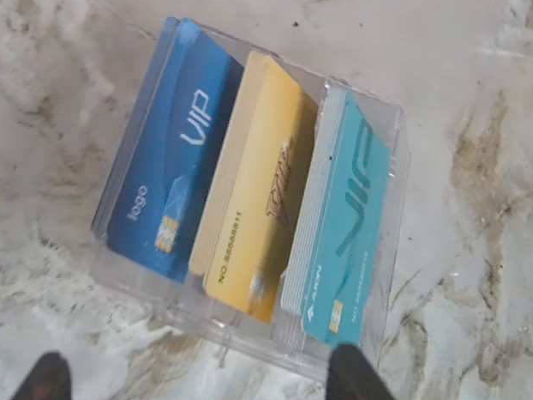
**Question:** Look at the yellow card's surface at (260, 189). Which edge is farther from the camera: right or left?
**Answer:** the right edge

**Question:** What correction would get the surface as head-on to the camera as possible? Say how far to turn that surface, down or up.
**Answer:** turn it down by 2°

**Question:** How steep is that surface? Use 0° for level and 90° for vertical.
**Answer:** 37°

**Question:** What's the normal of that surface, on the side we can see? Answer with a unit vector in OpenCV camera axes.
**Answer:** x=0.67, y=-0.01, z=-0.75

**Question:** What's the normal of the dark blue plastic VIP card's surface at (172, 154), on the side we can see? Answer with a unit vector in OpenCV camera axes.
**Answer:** x=0.76, y=0.04, z=-0.65

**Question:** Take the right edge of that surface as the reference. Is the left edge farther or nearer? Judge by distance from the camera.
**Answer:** nearer

